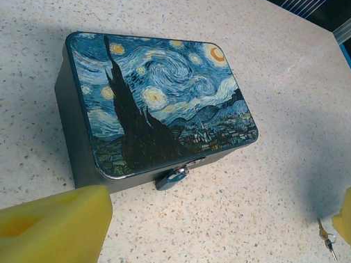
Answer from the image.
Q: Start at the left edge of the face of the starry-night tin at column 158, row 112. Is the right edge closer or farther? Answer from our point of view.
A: Farther.
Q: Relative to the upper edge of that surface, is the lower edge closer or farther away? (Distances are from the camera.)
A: Closer.
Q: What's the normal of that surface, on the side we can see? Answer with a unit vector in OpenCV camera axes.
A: x=0.45, y=-0.38, z=-0.81
